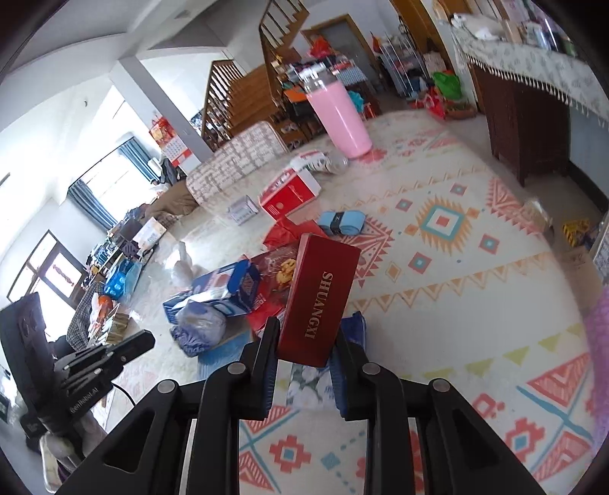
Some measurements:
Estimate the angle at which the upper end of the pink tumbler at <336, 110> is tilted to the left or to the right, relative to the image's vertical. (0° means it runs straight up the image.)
29 deg to the left
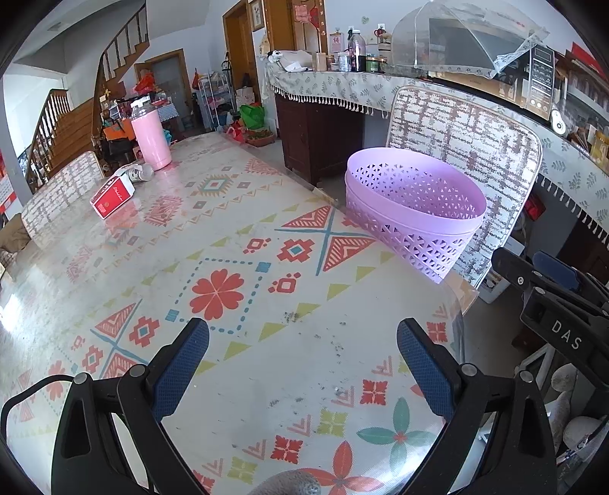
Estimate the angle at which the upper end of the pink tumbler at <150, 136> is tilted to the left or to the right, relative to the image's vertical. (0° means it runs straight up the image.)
19 deg to the left
